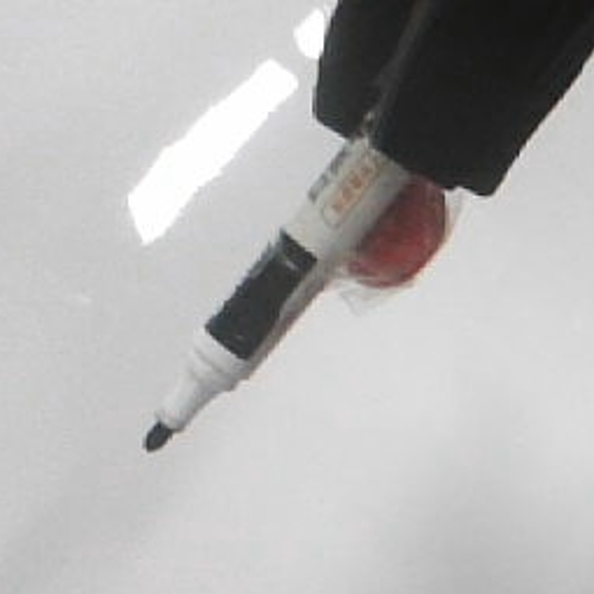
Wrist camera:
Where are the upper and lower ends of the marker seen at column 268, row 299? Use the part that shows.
column 387, row 151 and column 146, row 450
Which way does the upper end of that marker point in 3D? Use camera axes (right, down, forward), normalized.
(0.61, -0.76, -0.22)
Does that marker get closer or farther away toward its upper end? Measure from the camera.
Closer.
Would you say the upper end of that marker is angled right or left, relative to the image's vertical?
Right.
